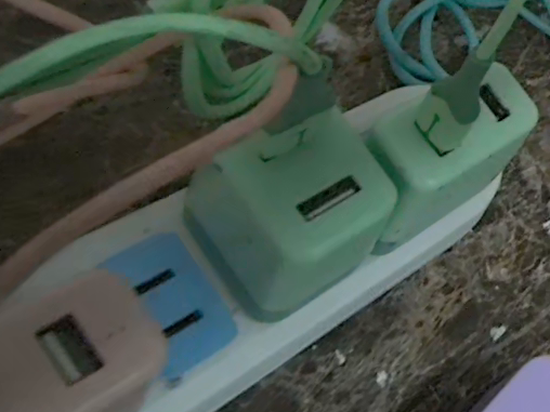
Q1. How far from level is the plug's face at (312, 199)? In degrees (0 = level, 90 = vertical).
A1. 4°.

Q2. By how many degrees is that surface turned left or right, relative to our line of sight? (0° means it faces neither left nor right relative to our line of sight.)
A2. Right by 8°.

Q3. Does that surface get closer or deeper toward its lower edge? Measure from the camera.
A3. Closer.

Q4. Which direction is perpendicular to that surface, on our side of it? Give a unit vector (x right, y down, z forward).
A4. x=0.11, y=-0.31, z=-0.94

